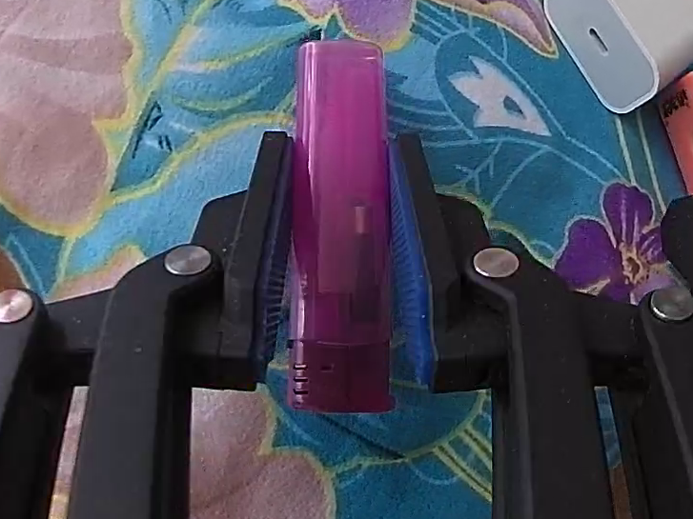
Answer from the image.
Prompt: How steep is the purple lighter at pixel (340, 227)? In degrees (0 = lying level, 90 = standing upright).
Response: 1°

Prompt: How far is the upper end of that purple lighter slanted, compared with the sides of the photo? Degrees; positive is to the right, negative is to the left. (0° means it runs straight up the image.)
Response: 0

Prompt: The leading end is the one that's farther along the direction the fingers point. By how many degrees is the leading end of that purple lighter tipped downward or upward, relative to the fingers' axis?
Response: up by 45°

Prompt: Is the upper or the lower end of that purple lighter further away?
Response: upper

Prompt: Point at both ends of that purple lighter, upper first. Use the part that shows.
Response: (341, 40) and (338, 412)

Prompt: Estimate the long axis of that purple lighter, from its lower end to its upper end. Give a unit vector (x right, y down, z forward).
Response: [0.00, -1.00, 0.08]

